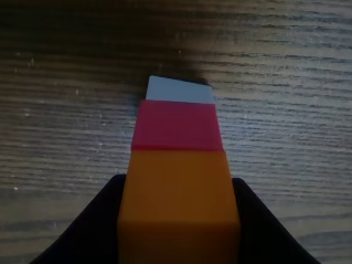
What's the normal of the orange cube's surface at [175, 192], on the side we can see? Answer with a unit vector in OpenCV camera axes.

(0.04, -0.81, -0.59)

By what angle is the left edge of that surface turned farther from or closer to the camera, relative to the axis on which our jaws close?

3° closer

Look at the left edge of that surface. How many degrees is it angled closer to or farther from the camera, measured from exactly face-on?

3° closer

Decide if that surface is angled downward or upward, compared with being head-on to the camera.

up

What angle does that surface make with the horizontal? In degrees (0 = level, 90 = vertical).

85°

